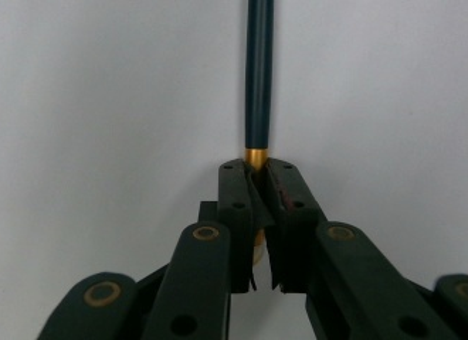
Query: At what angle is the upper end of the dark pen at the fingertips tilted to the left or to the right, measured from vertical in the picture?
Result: Right by 2 degrees.
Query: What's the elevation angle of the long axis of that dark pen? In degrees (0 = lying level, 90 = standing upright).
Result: 1 degree.
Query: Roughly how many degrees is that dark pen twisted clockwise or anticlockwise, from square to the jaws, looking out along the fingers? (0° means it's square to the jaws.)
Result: 0 degrees.
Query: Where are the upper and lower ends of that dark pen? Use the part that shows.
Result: column 261, row 0 and column 255, row 170
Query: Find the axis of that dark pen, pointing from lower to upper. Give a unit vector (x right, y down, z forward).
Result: [0.02, -0.96, -0.28]
